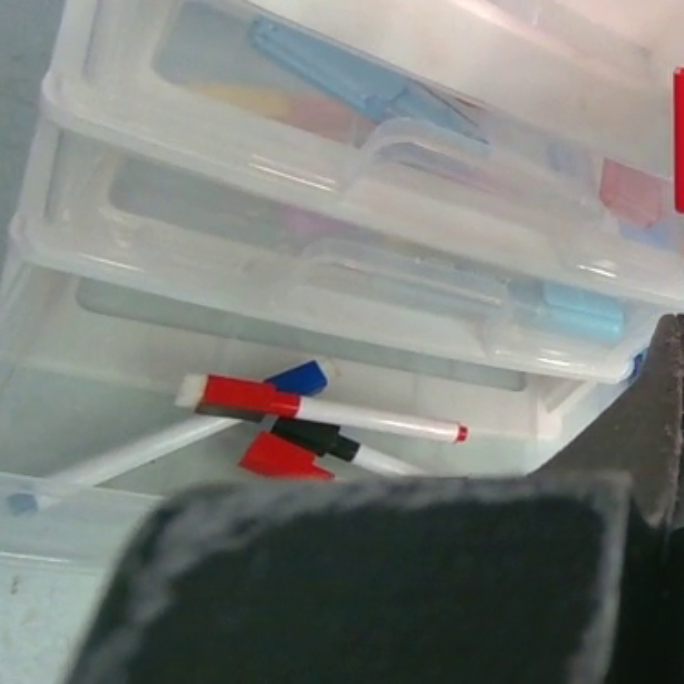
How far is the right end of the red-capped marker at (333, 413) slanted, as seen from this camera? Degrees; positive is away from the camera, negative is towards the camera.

22

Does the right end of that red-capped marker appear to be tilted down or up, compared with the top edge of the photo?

Down.

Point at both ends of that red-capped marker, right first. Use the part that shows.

(467, 435) and (180, 388)

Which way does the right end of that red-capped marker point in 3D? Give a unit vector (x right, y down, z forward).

[0.90, 0.25, 0.36]

